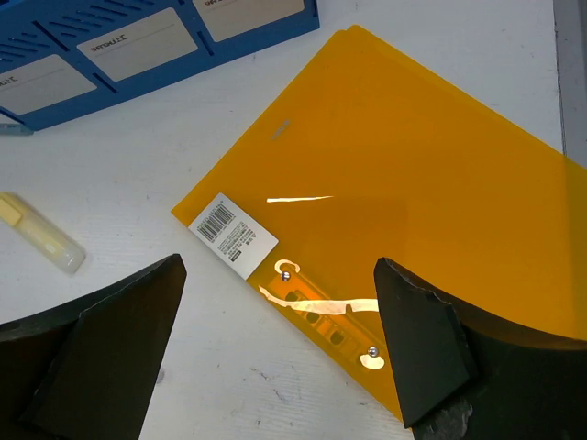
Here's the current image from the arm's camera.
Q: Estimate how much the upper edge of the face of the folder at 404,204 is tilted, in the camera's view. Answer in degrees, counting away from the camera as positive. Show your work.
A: Normal (right, down, forward): [-0.16, -0.23, -0.96]
Result: 16
